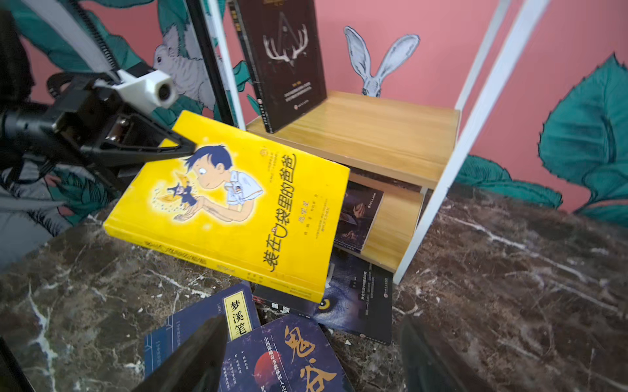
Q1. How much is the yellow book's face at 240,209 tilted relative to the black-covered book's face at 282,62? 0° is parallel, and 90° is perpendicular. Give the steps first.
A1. Normal (right, down, forward): [0.20, -0.40, -0.90]
Other normal: [0.79, 0.22, -0.57]
Result: 55 deg

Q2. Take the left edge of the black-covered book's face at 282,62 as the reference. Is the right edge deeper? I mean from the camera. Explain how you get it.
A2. Normal (right, down, forward): [0.79, 0.22, -0.57]
Result: yes

